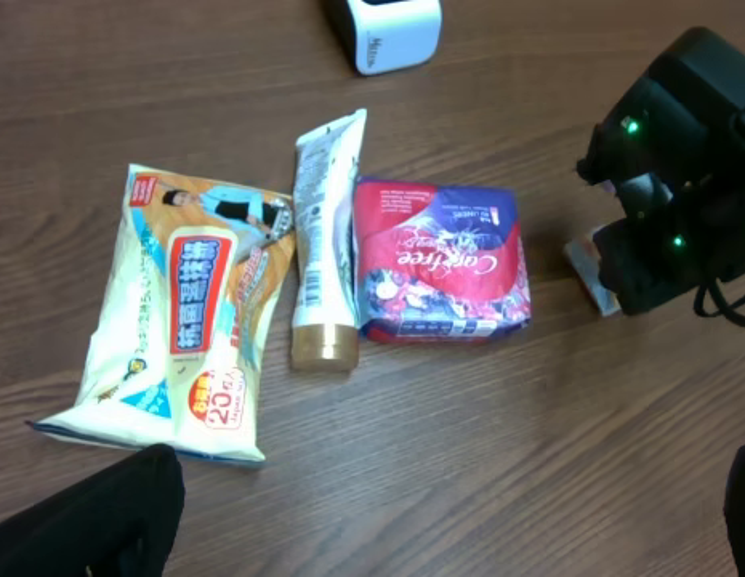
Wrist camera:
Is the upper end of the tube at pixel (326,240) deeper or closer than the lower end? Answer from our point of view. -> Deeper.
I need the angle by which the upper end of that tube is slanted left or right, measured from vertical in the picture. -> 1 degree right.
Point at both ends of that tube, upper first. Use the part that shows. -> (327,106) and (324,369)
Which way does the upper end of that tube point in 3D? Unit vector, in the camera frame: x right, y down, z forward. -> x=-0.02, y=-0.92, z=0.38
